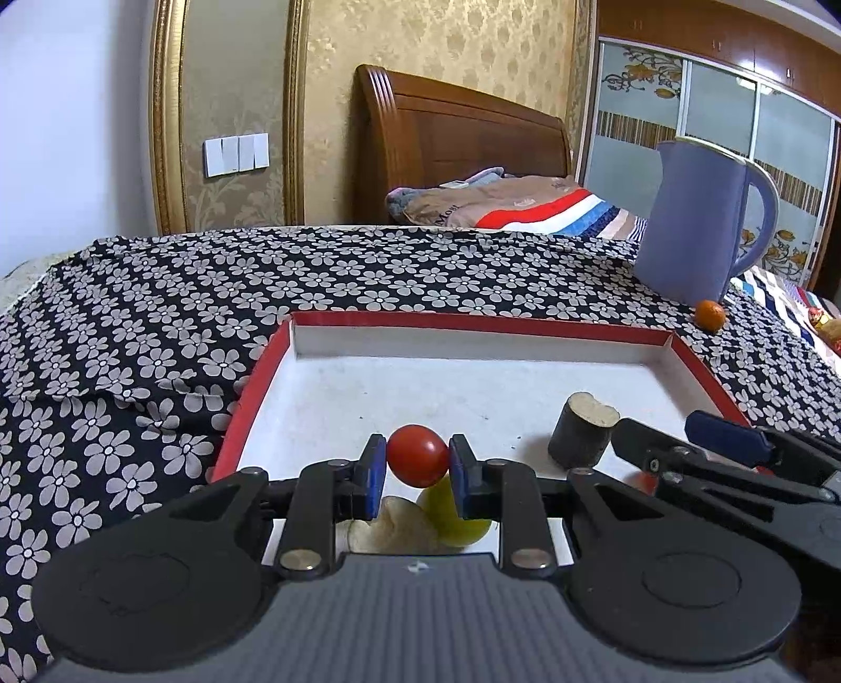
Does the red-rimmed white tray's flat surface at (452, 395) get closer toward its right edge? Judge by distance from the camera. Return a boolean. false
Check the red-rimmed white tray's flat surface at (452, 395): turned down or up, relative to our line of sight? up
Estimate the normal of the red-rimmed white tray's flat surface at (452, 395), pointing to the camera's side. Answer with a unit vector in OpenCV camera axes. (0.09, -0.81, -0.58)
